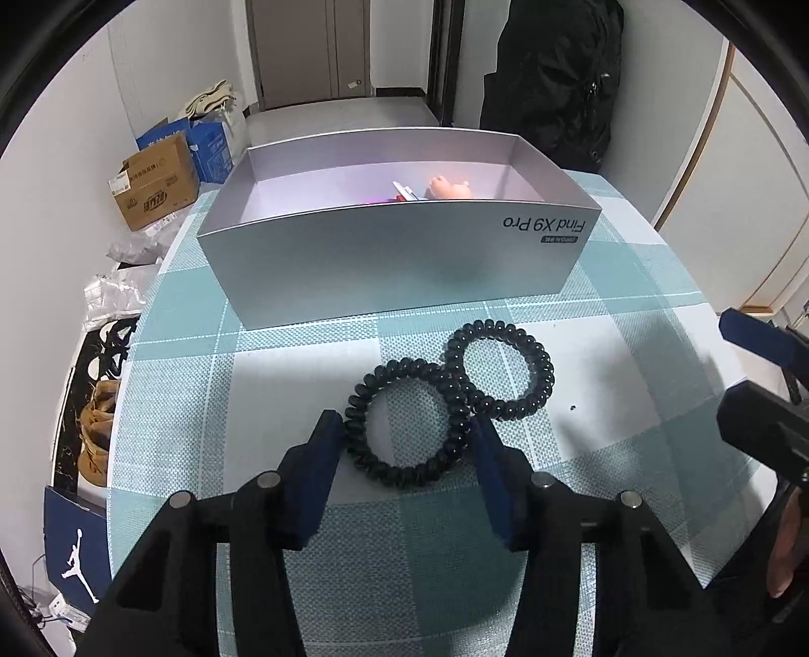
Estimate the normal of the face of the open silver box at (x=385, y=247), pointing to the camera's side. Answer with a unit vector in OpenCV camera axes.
(0.18, 0.80, -0.57)
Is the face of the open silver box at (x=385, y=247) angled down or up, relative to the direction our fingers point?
down
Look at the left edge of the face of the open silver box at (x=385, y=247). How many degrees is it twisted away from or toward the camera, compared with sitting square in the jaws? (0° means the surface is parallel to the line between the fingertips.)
10° toward
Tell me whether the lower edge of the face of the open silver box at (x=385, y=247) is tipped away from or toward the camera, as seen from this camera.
away
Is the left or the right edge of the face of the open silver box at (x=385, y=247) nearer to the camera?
left
